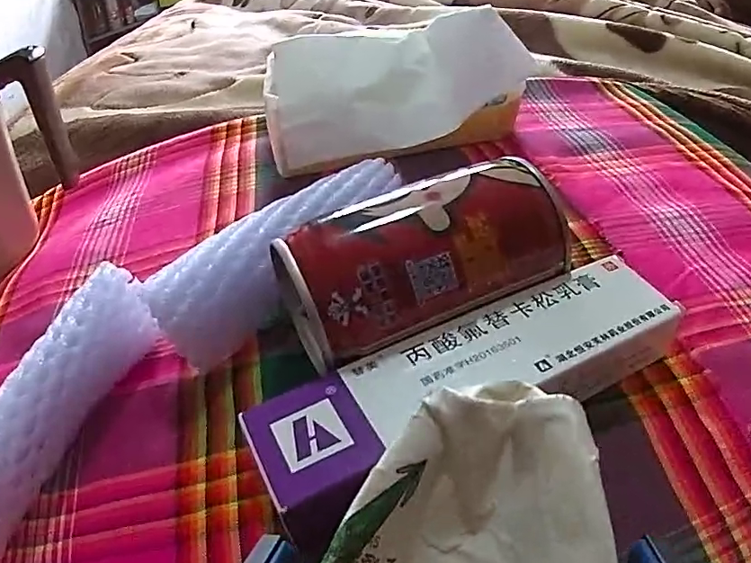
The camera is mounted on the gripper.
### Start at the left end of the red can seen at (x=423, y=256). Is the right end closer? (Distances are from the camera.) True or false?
False

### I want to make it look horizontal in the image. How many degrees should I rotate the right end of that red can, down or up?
Turn it down by 24°

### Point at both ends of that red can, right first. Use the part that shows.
(x=558, y=201) and (x=290, y=318)

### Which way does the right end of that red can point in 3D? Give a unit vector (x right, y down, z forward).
[0.88, -0.40, 0.25]

